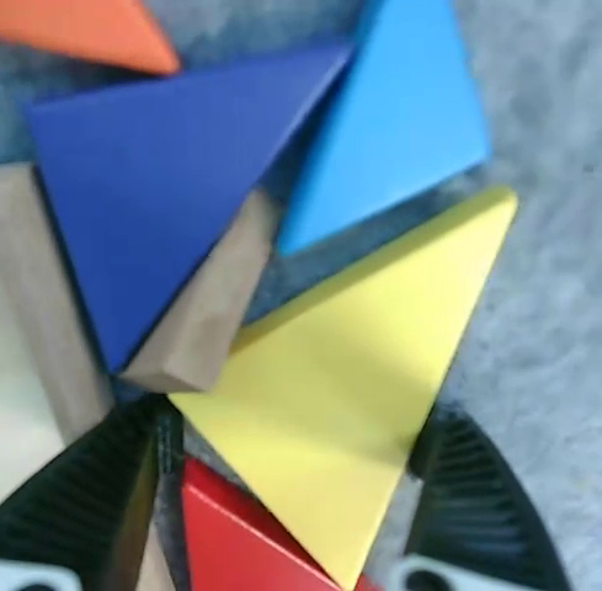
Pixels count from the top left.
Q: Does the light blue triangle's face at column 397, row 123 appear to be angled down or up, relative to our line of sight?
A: Down
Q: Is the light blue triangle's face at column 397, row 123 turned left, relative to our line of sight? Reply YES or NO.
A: NO
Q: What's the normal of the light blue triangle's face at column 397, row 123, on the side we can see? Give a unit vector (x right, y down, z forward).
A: x=0.13, y=0.50, z=-0.86
